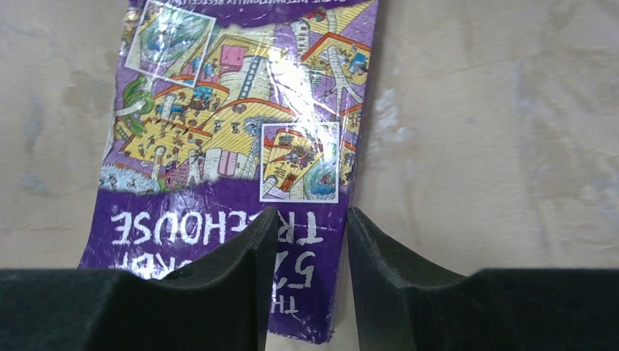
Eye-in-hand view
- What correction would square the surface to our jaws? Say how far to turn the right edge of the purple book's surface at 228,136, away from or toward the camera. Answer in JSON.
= {"turn": "away", "degrees": 9}
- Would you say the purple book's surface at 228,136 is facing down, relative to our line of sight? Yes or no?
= no
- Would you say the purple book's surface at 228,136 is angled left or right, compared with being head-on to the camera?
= left
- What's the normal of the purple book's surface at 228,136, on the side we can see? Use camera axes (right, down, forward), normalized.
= x=-0.17, y=-0.12, z=-0.98
